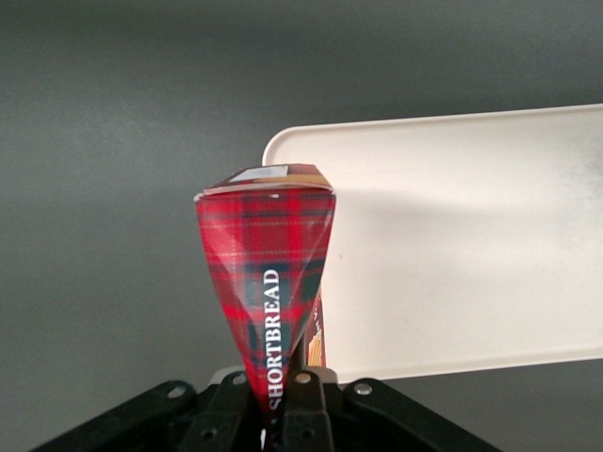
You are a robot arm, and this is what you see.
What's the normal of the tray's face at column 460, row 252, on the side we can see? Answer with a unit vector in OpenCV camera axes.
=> (0.03, 0.17, -0.98)
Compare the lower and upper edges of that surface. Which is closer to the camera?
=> Upper.
